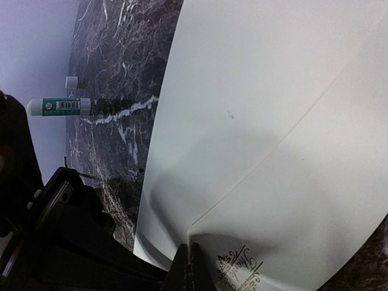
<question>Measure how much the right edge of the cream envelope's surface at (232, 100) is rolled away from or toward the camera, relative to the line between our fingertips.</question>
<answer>toward by 50°</answer>
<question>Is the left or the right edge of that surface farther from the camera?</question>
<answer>left</answer>
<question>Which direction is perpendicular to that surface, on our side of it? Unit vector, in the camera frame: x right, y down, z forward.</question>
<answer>(-0.75, 0.05, -0.66)</answer>
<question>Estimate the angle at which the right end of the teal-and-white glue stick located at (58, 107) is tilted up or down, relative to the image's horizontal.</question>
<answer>up by 3°</answer>
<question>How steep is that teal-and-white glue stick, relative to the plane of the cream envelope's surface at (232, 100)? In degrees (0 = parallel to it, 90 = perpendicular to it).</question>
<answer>88°</answer>
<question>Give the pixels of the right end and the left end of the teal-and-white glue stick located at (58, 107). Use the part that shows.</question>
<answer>(91, 106) and (26, 109)</answer>
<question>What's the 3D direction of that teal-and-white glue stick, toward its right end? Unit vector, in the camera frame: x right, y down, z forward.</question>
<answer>(0.76, -0.09, 0.64)</answer>
